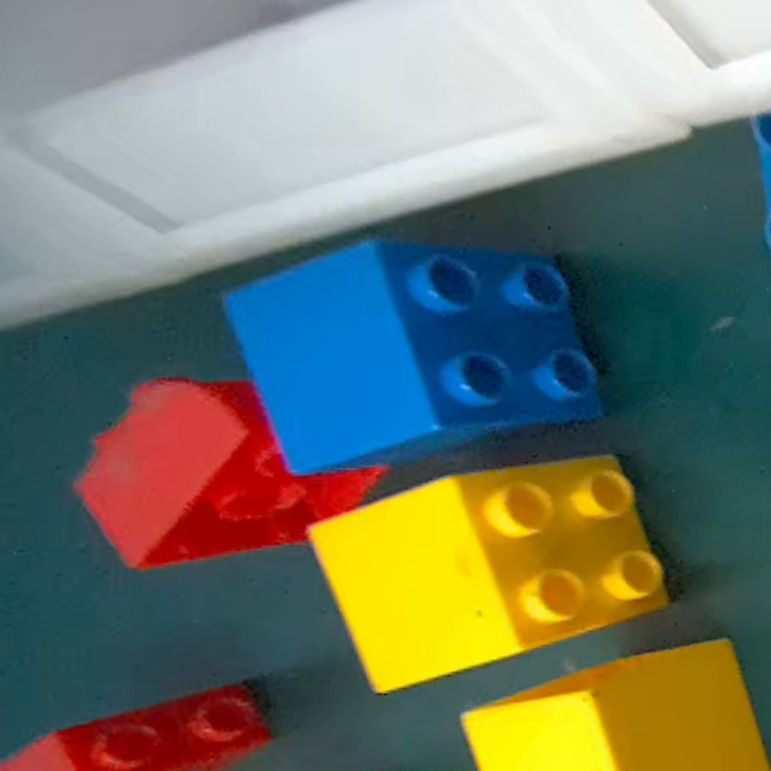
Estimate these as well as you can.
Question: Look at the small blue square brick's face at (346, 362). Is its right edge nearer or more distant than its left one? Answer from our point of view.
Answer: nearer

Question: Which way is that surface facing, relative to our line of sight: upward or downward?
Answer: downward

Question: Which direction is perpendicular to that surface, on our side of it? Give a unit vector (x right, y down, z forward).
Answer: (-0.83, 0.10, -0.55)

